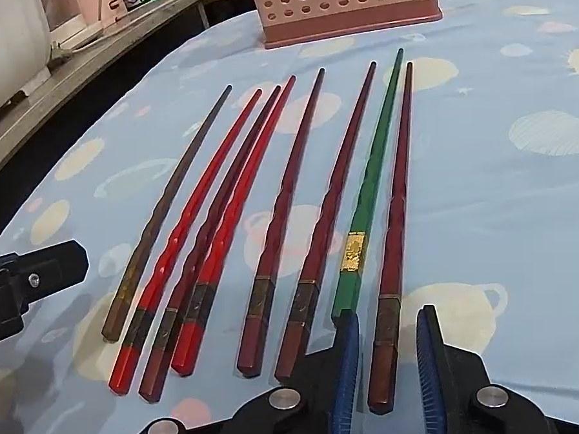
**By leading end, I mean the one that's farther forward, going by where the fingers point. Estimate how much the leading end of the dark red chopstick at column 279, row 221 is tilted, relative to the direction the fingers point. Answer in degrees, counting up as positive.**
30

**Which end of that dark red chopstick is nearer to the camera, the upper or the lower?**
Lower.

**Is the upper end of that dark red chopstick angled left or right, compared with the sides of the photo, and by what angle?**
14 degrees right.

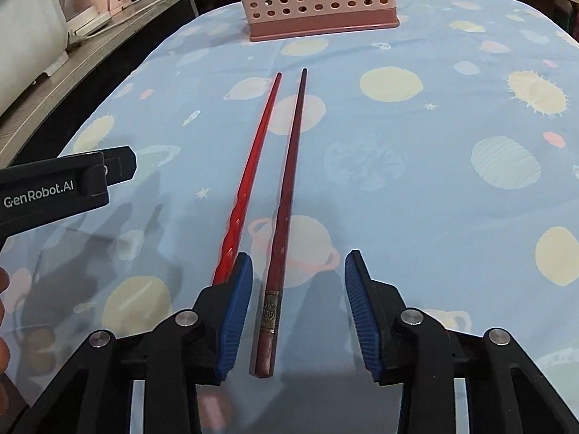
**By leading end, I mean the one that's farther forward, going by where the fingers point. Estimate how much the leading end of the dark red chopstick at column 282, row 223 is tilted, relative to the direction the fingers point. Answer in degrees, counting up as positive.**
36

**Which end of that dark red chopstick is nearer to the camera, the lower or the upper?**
Lower.

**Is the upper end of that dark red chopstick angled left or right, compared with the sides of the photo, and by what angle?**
8 degrees right.

